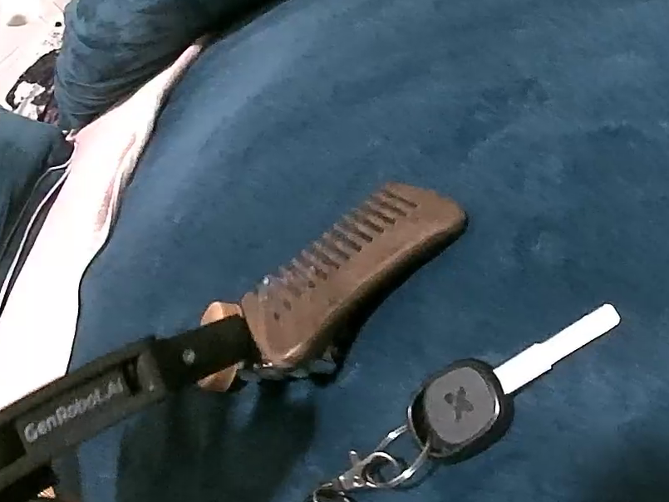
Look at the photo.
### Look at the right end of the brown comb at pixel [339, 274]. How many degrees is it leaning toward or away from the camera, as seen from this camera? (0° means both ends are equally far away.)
Away by 8°

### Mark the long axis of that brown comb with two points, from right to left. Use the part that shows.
[446, 188] and [239, 368]

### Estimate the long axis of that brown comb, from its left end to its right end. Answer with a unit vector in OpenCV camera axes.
(0.76, -0.63, 0.15)

